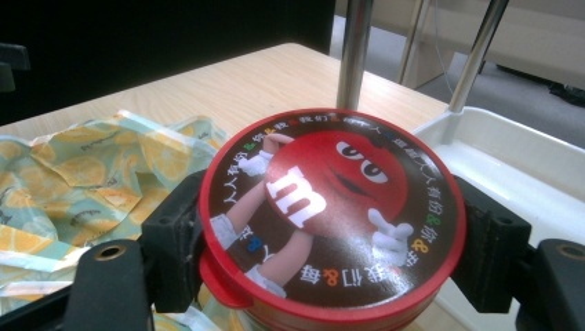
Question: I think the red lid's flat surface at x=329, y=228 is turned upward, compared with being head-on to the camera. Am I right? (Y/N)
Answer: Y

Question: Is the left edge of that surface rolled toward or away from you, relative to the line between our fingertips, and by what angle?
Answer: 2° toward.

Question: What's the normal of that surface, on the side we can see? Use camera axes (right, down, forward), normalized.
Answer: (0.04, -0.66, -0.75)

